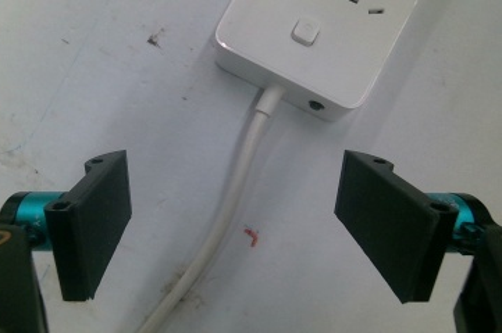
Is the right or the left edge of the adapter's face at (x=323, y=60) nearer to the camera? Left.
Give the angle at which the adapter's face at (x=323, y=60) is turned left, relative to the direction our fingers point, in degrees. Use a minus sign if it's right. 3
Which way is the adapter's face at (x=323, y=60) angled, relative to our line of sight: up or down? Up.
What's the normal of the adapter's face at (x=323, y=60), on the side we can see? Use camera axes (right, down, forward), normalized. (0.09, -0.09, -0.99)
